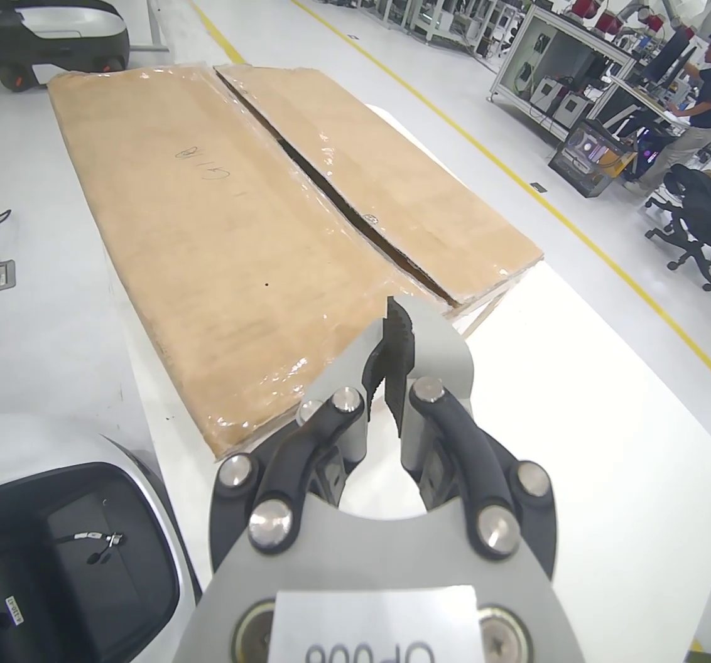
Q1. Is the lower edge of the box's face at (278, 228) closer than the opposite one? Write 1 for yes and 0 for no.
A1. 1

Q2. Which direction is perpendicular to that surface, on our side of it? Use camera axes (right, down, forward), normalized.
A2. x=0.13, y=-0.48, z=-0.87

